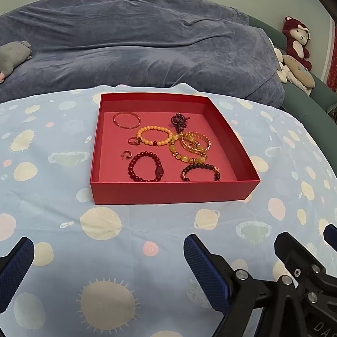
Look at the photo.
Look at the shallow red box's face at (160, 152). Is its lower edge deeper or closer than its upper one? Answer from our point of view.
Closer.
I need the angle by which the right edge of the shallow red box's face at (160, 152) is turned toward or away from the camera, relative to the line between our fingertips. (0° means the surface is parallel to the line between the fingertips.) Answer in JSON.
{"direction": "toward", "degrees": 5}
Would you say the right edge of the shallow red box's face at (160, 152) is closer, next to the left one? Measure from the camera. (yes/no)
No.
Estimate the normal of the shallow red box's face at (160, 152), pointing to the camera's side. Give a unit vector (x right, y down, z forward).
(0.18, -0.66, -0.73)
